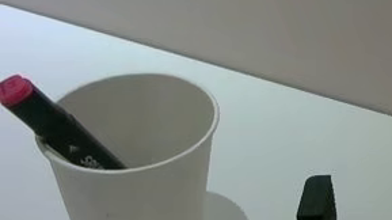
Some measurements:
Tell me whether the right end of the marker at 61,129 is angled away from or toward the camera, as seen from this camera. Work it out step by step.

Ends: right 113,176; left 4,79
Axis, left to right (right, down, forward): x=0.44, y=0.61, z=0.66
Result: Away from the camera

